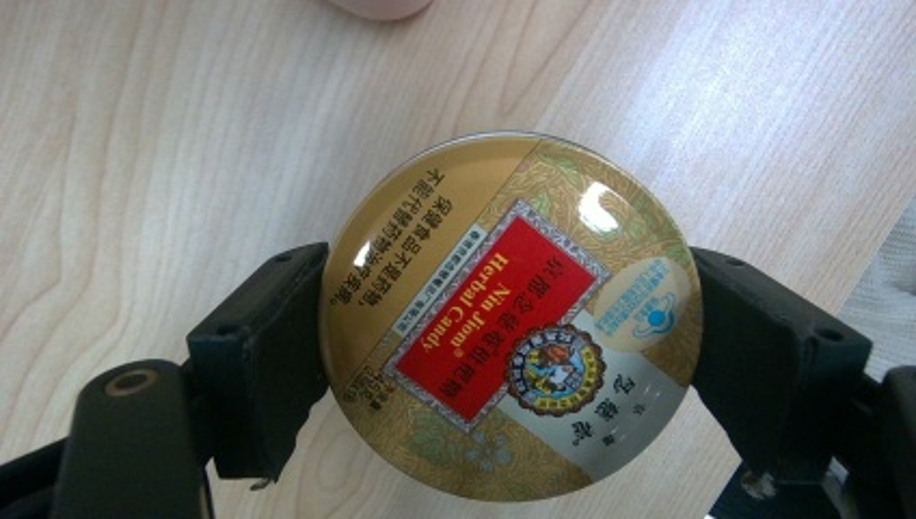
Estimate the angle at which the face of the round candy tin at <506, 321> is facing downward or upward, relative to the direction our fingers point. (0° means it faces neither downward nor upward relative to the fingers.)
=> 7° upward
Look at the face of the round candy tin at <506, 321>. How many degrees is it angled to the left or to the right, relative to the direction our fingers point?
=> 2° to the left
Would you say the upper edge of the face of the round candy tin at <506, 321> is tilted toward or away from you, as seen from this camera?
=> toward me
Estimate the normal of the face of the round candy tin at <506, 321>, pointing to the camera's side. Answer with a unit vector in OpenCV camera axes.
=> (-0.03, 0.18, -0.98)
